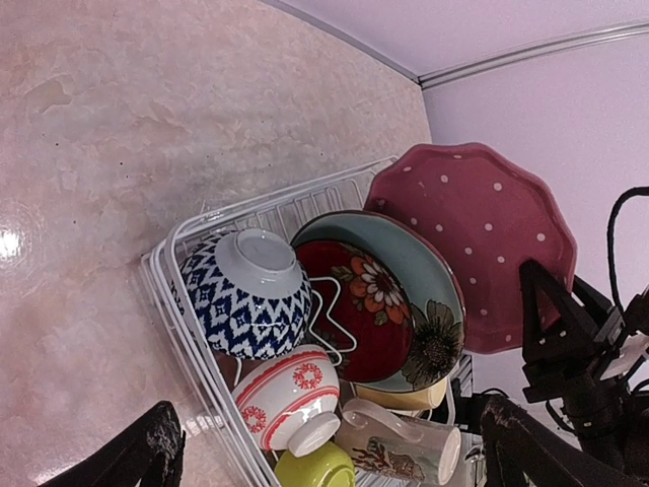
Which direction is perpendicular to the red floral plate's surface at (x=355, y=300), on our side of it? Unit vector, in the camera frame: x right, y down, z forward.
[-0.47, 0.19, -0.86]
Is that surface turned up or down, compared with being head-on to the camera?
down
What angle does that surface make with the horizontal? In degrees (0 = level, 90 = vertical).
79 degrees
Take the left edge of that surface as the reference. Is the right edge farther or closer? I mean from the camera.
closer
